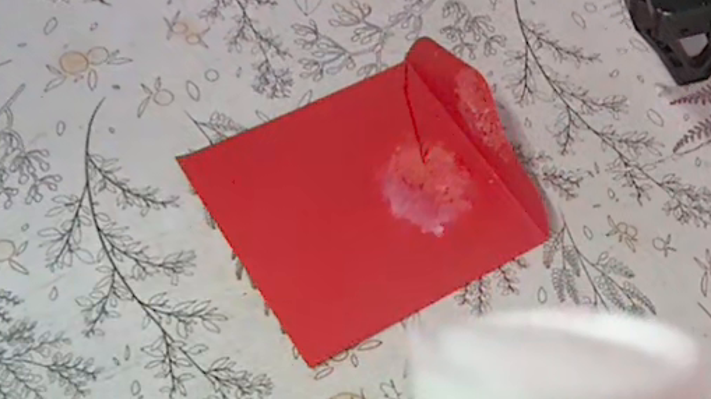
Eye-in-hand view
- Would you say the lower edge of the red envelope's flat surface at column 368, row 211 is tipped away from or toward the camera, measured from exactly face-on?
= toward
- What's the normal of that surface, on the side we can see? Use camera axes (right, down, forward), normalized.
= x=-0.02, y=-0.66, z=-0.75
